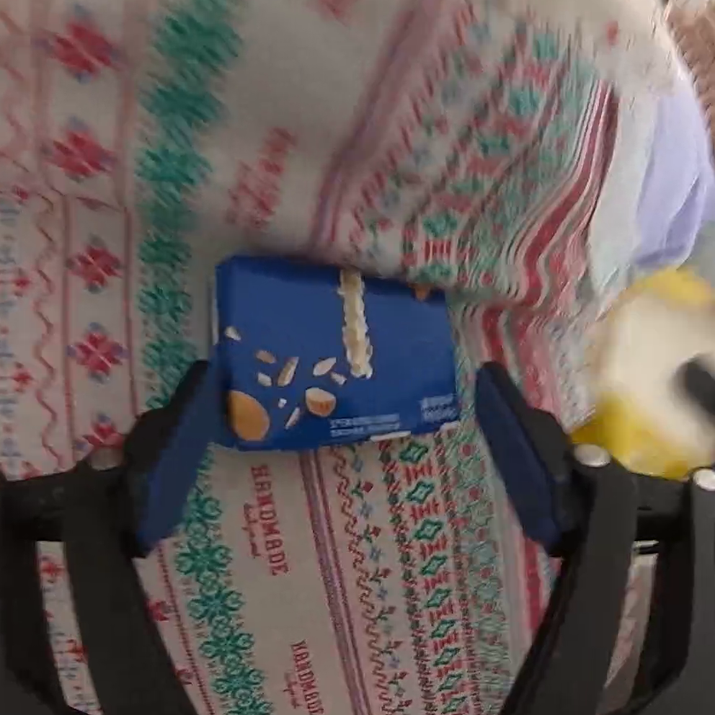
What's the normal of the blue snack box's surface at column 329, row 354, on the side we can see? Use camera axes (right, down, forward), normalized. [0.56, -0.06, -0.83]
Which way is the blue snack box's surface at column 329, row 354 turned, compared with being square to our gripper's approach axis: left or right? right
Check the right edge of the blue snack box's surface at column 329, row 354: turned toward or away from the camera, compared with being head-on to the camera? away
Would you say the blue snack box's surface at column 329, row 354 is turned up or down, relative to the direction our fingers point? up
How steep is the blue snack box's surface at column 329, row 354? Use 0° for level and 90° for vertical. 6 degrees
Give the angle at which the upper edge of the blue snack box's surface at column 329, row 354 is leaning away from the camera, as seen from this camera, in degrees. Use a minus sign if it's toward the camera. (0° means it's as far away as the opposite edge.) 4
